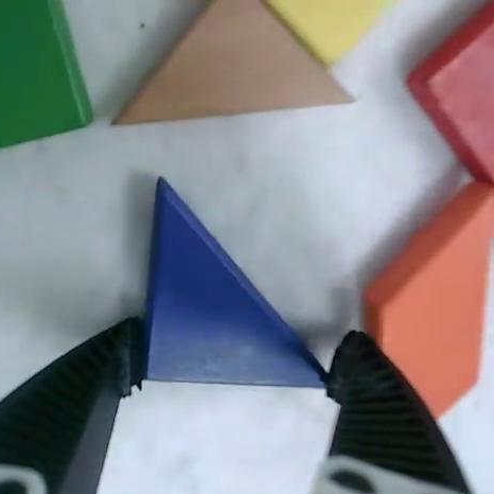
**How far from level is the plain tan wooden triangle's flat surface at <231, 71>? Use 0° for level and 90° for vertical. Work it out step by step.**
Normal (right, down, forward): x=0.26, y=0.37, z=-0.89
Up: x=0.27, y=0.34, z=-0.90
Result: 2 degrees

